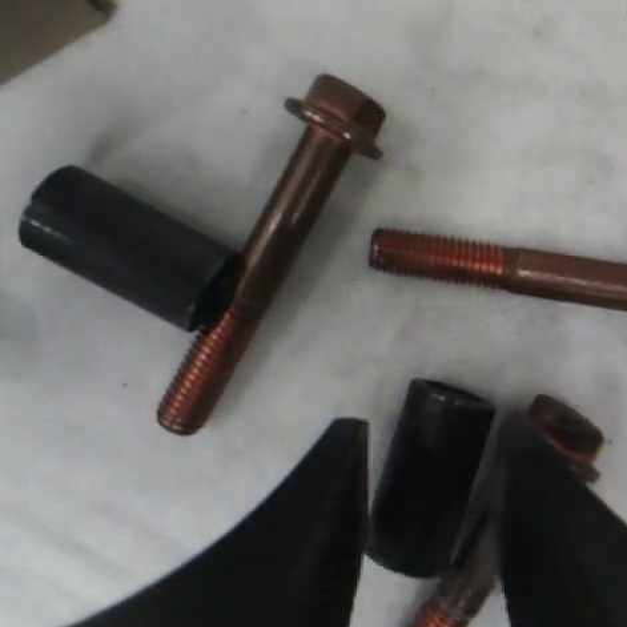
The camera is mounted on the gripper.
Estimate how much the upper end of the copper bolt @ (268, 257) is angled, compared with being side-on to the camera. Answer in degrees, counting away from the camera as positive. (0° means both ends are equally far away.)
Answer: -8
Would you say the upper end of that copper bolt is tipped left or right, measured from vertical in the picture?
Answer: Right.
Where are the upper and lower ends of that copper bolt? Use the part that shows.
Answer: (355, 88) and (177, 434)
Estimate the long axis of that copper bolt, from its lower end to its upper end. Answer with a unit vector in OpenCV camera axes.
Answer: (0.45, -0.88, -0.17)
